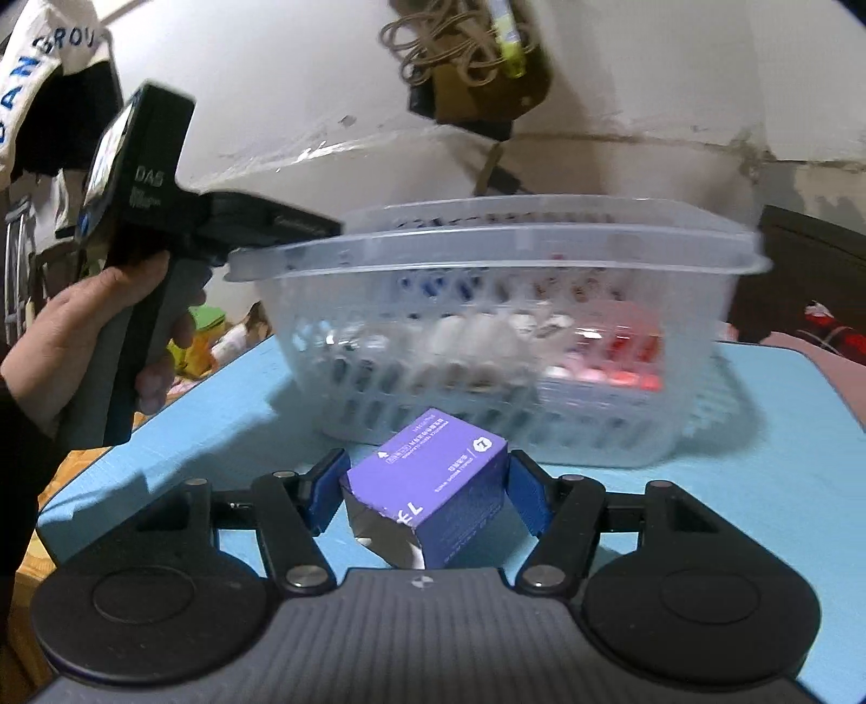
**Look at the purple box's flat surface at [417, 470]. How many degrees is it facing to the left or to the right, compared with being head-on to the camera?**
left by 8°

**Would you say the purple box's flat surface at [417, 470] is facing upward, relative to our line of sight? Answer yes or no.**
yes

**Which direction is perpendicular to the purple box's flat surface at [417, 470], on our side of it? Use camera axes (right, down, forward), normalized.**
x=-0.08, y=-0.87, z=-0.49

